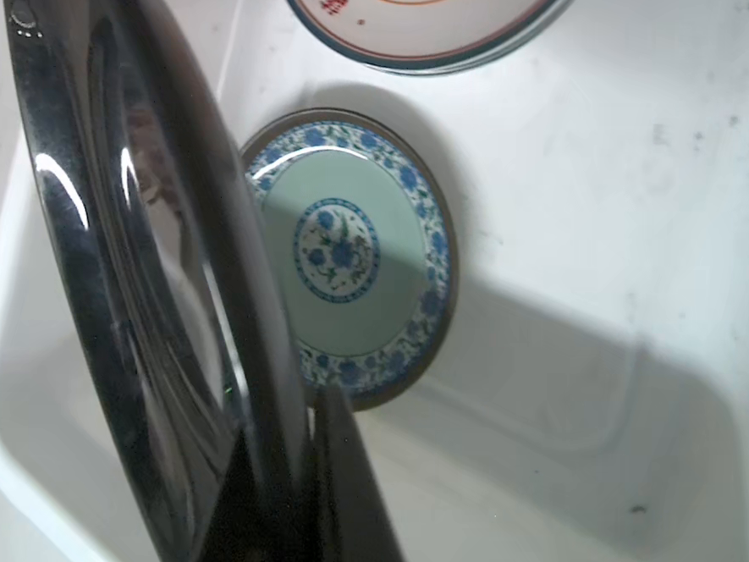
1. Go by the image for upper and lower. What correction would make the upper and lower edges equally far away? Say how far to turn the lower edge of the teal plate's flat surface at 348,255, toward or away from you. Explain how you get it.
Normal (right, down, forward): (-0.39, 0.15, -0.91)
Result: Turn it 7° toward me.
